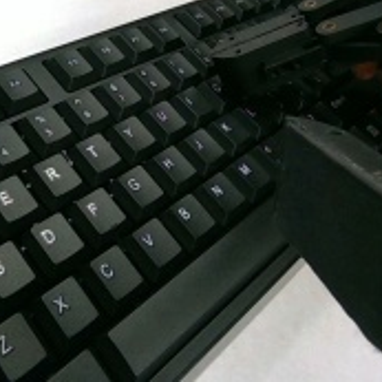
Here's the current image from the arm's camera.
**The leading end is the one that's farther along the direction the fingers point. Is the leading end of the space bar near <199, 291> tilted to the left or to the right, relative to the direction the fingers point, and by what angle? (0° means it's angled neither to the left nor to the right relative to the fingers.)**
48 degrees right.

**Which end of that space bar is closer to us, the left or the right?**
Left.

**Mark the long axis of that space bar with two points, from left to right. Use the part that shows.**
<114, 371> and <281, 213>

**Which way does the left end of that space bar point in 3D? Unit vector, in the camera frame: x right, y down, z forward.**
[-0.61, 0.46, -0.64]

